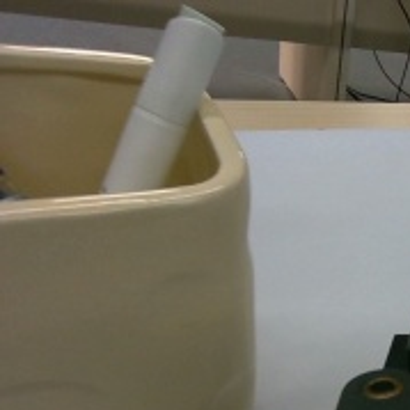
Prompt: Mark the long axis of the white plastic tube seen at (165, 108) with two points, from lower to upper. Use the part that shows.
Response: (126, 199) and (204, 16)

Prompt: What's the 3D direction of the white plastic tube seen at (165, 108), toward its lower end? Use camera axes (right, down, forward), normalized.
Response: (-0.38, 0.91, 0.19)

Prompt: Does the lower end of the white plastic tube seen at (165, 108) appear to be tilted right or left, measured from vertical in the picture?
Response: Left.

